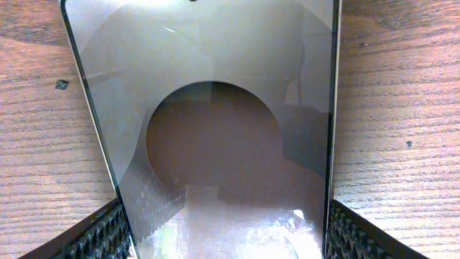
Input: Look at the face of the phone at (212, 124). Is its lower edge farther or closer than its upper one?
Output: Farther
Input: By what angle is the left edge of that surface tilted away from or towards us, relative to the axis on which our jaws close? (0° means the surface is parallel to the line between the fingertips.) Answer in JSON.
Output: {"direction": "away", "degrees": 1}
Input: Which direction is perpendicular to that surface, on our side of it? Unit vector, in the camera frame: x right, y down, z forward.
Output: [-0.03, 0.31, -0.95]
